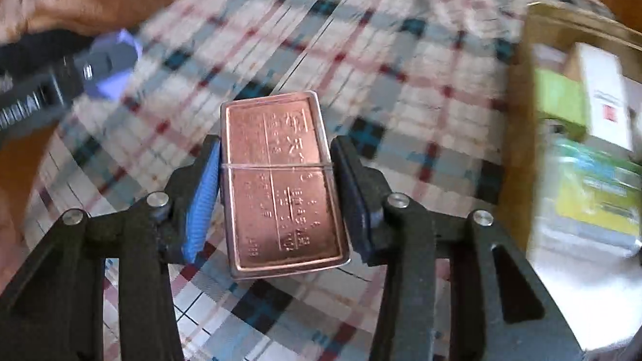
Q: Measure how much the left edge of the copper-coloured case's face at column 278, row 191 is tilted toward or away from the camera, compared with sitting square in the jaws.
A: 6° away
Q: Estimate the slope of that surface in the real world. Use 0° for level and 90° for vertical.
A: 6°
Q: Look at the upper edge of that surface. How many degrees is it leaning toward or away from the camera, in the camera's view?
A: 16° away
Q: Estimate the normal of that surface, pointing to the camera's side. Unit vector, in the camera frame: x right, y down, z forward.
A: x=0.03, y=-0.31, z=-0.95
